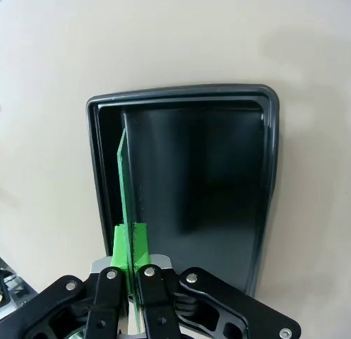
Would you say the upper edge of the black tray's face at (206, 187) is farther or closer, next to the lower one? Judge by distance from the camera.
Closer.
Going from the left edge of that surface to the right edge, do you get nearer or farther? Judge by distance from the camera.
Nearer.
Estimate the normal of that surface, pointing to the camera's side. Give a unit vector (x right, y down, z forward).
x=-0.52, y=0.25, z=-0.82
